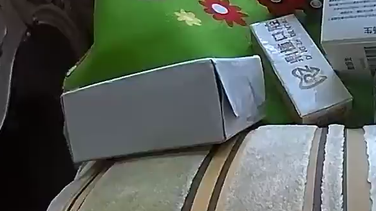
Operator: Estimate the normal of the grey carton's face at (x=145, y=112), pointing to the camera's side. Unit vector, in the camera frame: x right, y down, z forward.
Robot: (-0.46, 0.07, -0.89)
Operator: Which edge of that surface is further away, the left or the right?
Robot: Left
